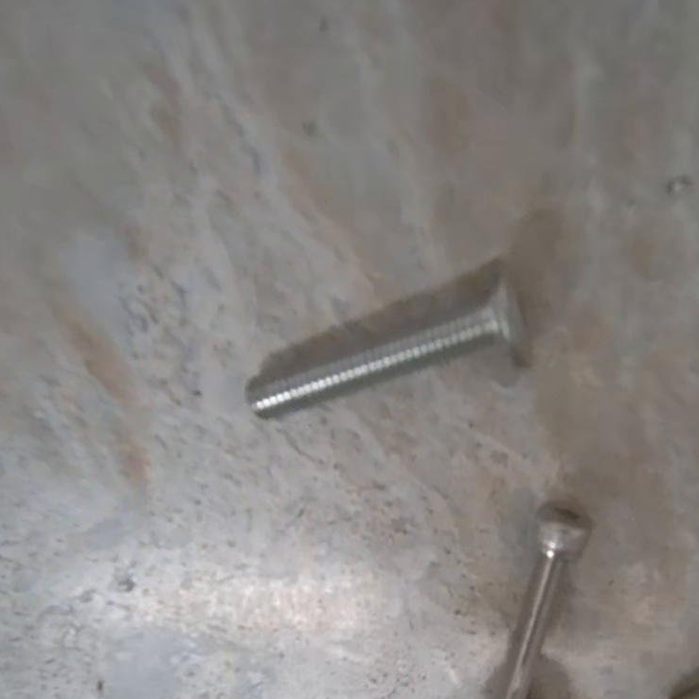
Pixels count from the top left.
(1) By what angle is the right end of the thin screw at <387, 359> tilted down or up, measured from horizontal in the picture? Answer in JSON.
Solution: {"direction": "up", "degrees": 20}
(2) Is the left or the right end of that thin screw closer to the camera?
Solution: right
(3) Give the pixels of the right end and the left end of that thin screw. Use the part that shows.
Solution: <520, 311> and <250, 408>
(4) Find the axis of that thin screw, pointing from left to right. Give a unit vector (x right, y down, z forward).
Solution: x=0.90, y=-0.33, z=-0.30
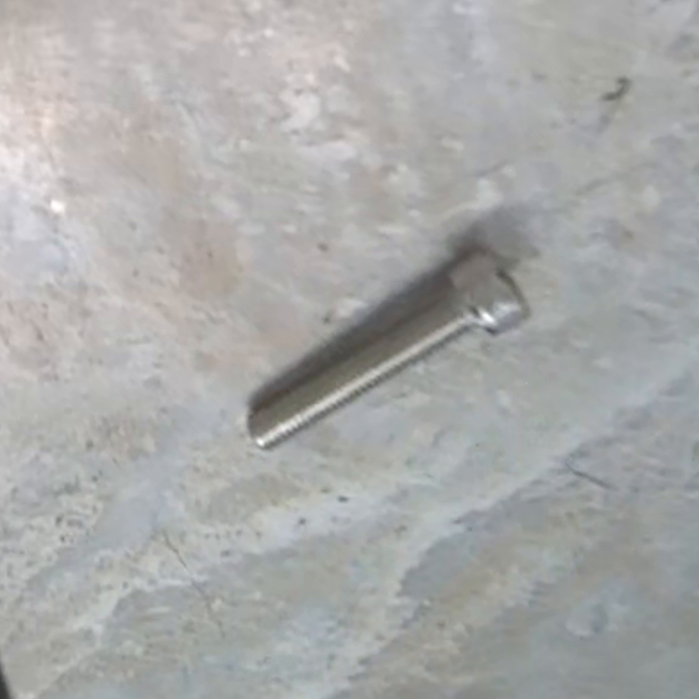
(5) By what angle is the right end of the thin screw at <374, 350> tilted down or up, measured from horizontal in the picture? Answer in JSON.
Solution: {"direction": "up", "degrees": 32}
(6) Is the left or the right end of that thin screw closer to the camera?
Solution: right
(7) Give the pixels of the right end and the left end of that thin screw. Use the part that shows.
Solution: <507, 267> and <247, 429>
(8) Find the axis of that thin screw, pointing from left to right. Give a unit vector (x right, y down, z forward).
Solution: x=0.82, y=-0.52, z=-0.23
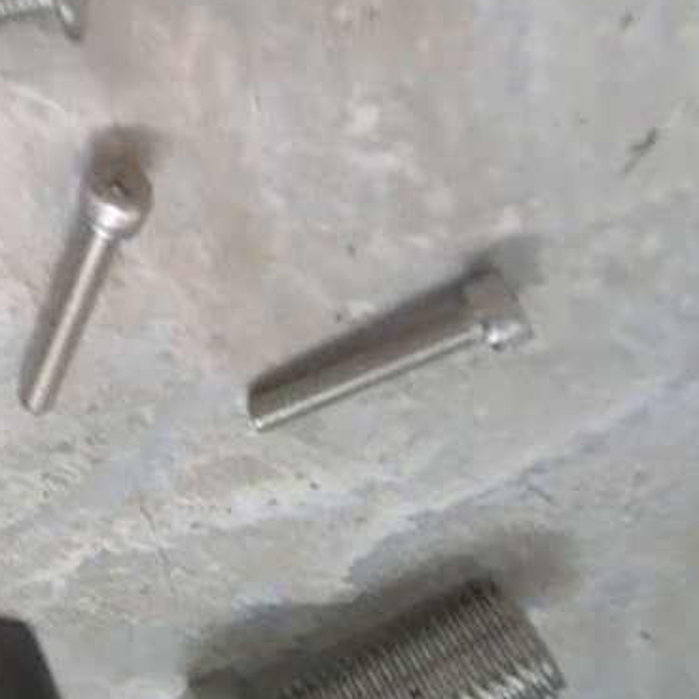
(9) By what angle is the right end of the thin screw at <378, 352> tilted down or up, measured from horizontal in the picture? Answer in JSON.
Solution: {"direction": "up", "degrees": 23}
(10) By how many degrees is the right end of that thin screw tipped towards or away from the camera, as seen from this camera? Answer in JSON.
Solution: {"direction": "towards", "degrees": 5}
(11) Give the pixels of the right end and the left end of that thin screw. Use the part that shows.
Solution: <517, 292> and <245, 409>
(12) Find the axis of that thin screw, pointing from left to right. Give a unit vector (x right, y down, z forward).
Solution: x=0.91, y=-0.41, z=-0.11
